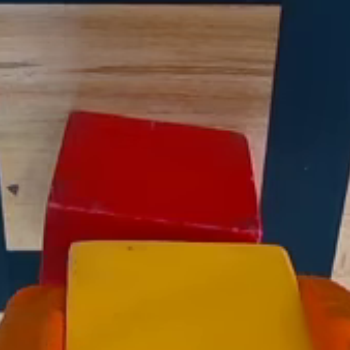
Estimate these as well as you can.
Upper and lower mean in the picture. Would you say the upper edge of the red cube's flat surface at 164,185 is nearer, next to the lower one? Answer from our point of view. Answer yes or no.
No.

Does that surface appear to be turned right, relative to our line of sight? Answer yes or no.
Yes.

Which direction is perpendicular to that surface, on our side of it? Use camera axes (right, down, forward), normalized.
x=0.16, y=-0.86, z=-0.48

